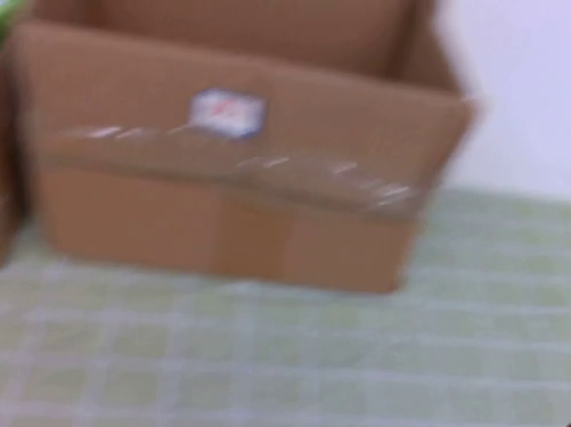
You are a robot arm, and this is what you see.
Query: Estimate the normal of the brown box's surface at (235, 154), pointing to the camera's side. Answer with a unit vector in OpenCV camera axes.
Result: [-0.06, 0.68, -0.73]
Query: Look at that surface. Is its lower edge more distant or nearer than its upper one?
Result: More distant
